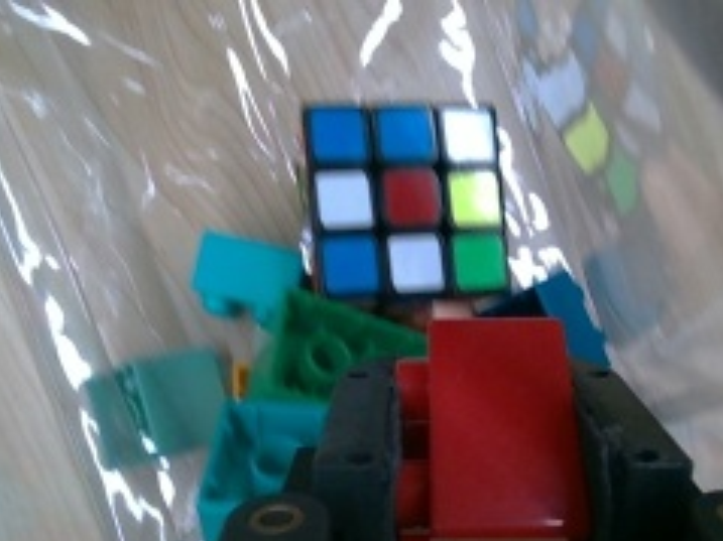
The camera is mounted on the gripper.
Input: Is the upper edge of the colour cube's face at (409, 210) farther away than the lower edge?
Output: yes
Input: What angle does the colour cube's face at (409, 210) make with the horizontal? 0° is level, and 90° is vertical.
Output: 0 deg
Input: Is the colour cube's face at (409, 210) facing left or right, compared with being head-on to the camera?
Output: right
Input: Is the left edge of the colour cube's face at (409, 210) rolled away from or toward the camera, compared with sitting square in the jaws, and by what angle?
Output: 10 deg toward
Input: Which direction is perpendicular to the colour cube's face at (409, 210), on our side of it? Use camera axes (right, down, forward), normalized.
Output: [0.10, -0.18, -0.98]
